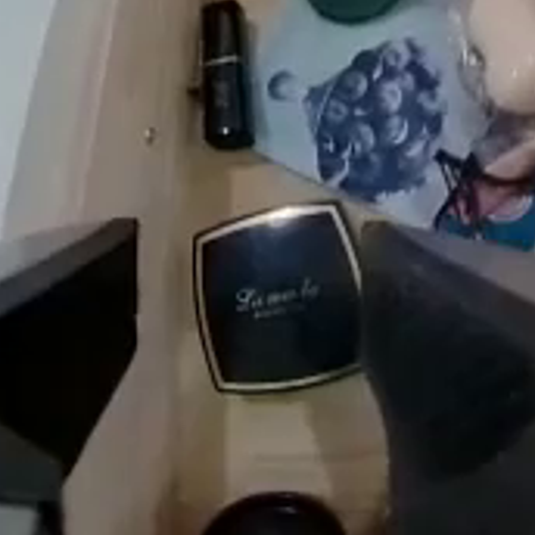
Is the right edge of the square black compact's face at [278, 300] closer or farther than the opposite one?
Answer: closer
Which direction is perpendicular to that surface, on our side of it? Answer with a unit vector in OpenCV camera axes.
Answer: [-0.26, -0.04, -0.96]
